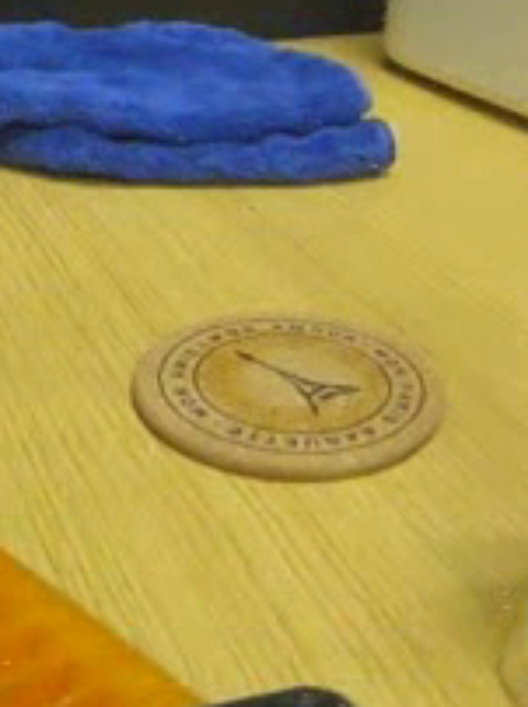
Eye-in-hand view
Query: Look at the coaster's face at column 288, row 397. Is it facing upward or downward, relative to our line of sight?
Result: Upward.
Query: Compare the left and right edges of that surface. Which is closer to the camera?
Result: The left edge.
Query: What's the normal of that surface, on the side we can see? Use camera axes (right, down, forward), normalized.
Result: [0.14, -0.85, -0.51]
